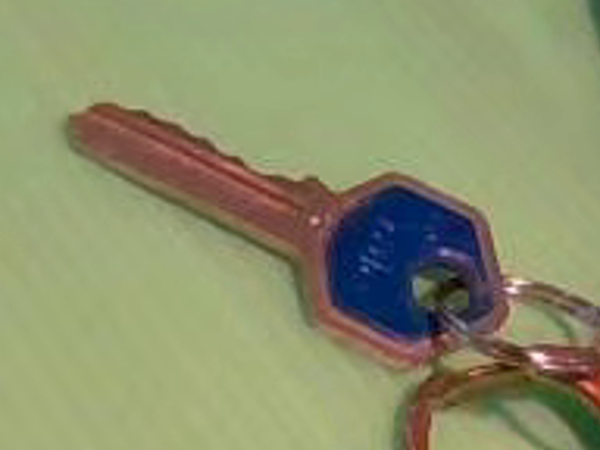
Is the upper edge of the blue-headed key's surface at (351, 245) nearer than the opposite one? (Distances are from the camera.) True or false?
false
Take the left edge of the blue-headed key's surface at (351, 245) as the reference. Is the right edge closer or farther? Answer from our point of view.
farther
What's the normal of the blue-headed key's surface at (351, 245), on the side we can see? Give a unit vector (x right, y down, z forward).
x=0.27, y=-0.60, z=-0.75
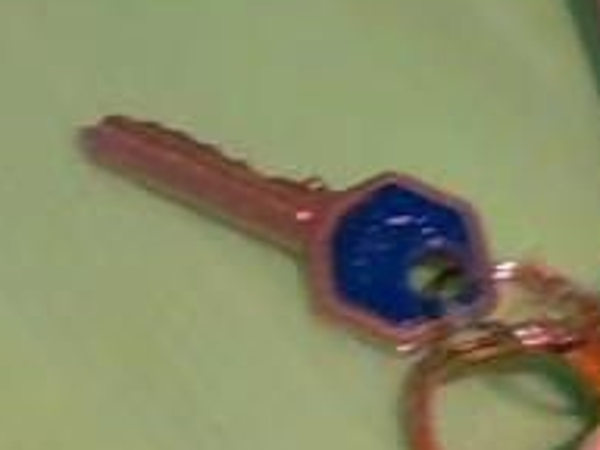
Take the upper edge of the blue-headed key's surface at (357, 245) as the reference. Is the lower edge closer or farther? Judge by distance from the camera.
closer
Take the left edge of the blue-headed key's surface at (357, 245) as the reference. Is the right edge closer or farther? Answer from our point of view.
farther
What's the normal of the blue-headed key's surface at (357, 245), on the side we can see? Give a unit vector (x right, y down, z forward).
x=0.12, y=-0.62, z=-0.77
